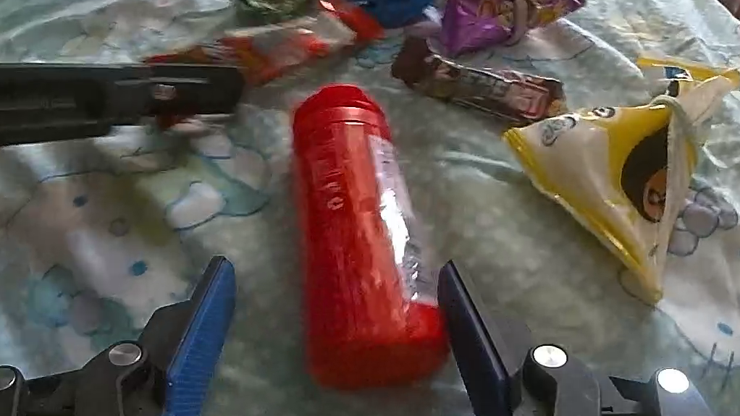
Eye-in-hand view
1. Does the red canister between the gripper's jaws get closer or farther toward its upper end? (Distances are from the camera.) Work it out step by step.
Ends: upper column 331, row 85; lower column 383, row 386
Axis, lower to upper (right, down, forward): x=-0.16, y=-0.79, z=0.59
Result: Farther.
